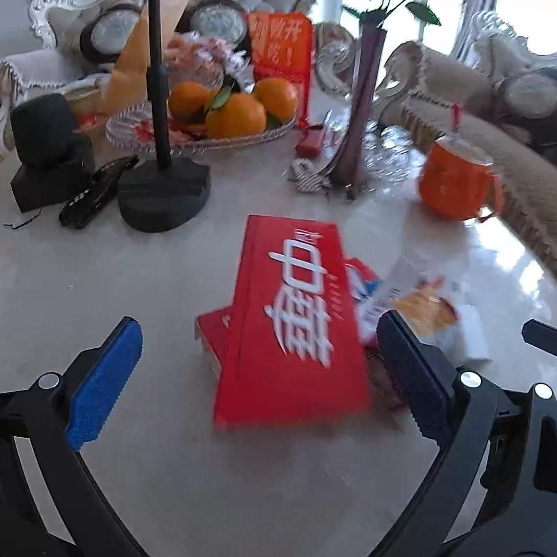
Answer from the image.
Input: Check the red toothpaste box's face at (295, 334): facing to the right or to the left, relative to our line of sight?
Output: right
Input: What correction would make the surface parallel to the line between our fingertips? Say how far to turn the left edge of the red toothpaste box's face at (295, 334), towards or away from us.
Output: turn it 3 degrees away from us
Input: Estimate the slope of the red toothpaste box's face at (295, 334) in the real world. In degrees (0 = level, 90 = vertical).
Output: 1 degree
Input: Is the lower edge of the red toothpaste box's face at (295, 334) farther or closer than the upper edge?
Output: closer
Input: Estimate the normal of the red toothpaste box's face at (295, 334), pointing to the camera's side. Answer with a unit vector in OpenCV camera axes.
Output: (0.11, -0.66, -0.74)
